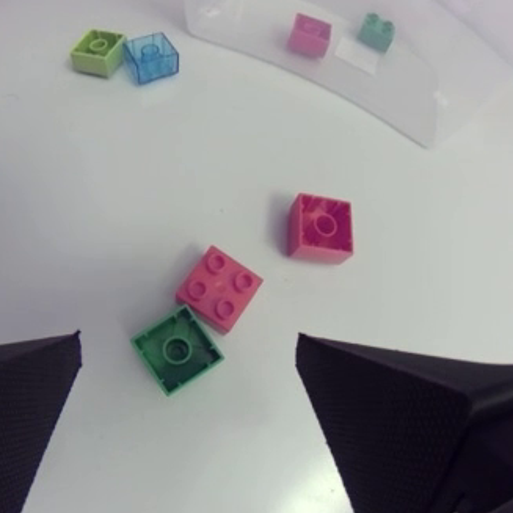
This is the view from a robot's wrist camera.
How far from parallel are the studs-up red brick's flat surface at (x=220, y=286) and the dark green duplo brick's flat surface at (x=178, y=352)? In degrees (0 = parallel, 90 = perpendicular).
4 degrees

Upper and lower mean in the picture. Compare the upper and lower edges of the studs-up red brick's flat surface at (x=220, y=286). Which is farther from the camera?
upper

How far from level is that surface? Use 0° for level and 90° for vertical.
1 degree

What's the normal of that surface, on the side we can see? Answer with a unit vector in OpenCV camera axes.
x=0.22, y=-0.30, z=-0.93

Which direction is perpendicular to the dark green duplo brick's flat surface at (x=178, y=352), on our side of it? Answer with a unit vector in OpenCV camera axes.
x=0.17, y=-0.34, z=-0.93

